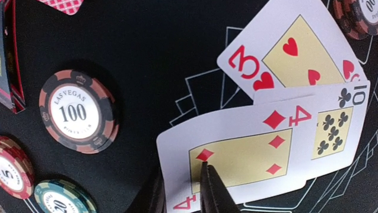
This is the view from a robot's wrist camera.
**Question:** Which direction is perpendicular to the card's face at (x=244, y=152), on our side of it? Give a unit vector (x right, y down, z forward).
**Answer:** [0.06, 0.32, -0.95]

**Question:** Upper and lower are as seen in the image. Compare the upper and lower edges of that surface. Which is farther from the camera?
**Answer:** lower

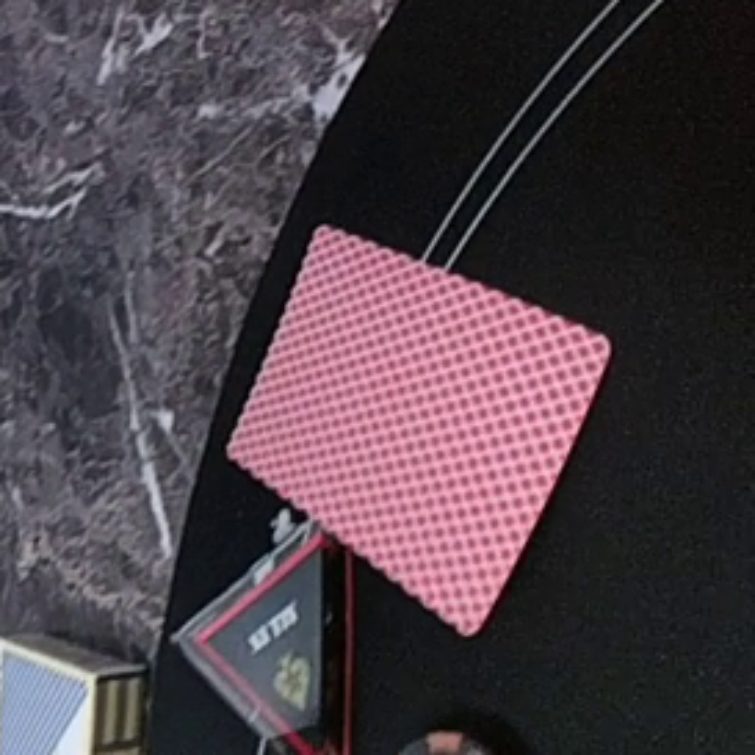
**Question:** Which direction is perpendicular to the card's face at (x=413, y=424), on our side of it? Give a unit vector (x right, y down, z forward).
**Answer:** [-0.58, -0.18, -0.79]

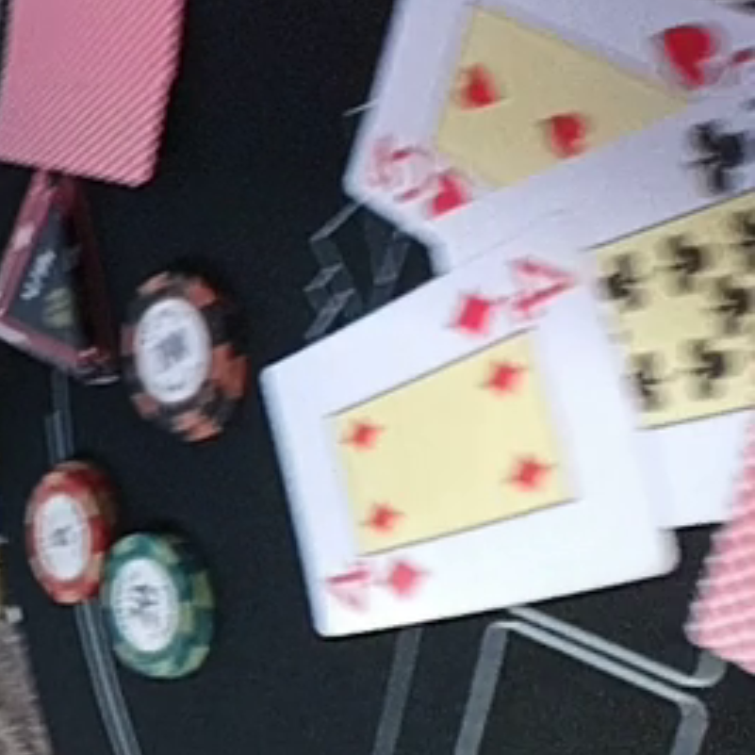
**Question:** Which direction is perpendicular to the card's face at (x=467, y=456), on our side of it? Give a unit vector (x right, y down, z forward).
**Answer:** [-0.64, 0.06, -0.77]

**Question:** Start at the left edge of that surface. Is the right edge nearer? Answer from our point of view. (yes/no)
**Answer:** yes

